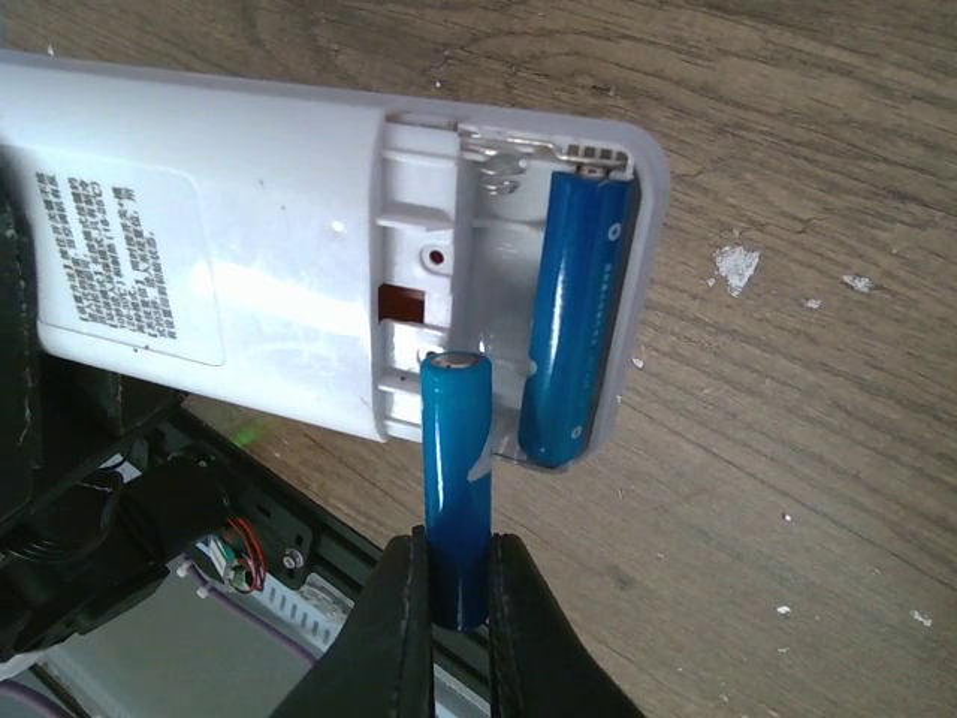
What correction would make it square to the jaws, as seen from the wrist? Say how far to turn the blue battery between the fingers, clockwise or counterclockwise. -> 0 degrees
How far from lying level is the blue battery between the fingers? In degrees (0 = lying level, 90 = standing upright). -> 3 degrees
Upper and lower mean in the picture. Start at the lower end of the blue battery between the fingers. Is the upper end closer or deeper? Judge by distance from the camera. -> closer
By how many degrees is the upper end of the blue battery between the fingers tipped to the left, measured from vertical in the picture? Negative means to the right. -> 1
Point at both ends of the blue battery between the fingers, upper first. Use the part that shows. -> <456, 352> and <460, 630>
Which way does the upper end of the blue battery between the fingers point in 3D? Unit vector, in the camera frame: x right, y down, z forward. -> [0.00, -0.96, -0.27]
